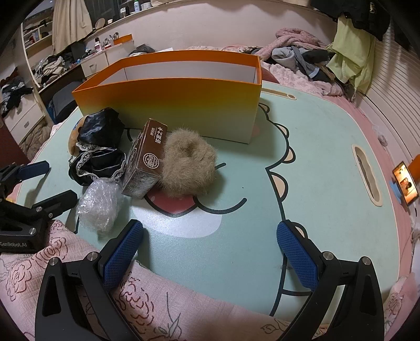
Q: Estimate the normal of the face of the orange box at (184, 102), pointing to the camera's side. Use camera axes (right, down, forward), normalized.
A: x=-0.19, y=0.84, z=-0.50
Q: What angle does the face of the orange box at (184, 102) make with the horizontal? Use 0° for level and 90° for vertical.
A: 83 degrees
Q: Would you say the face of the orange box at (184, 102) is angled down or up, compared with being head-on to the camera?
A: down
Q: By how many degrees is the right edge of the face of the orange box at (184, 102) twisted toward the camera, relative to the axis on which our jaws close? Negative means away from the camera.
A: 11
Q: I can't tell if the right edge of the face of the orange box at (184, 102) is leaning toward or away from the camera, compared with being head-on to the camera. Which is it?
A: toward
